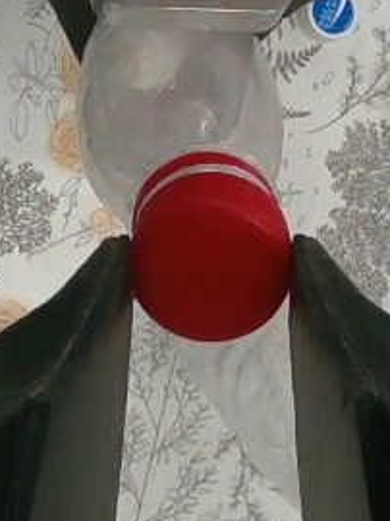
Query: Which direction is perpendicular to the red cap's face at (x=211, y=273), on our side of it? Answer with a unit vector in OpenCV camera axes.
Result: [0.02, 0.46, -0.89]
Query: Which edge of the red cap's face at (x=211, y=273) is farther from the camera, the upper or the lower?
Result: lower
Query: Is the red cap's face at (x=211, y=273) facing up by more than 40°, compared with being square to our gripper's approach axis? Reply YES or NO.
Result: NO
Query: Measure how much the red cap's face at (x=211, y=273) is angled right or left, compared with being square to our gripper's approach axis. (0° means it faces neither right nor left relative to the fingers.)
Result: 4° right
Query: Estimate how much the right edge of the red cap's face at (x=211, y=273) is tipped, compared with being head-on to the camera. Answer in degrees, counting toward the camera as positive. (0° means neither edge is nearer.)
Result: -3
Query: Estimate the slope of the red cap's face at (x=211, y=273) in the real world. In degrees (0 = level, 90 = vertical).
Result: 23°
